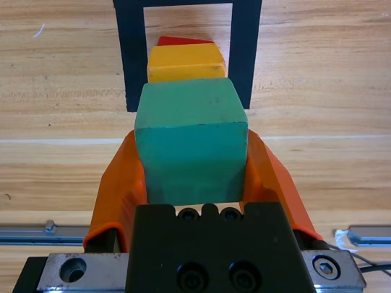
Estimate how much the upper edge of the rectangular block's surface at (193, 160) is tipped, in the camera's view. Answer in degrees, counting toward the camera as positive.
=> 37
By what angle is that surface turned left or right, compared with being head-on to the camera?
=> 4° right
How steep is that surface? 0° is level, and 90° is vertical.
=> 2°
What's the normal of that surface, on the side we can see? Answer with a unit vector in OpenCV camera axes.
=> (0.07, 0.56, -0.83)
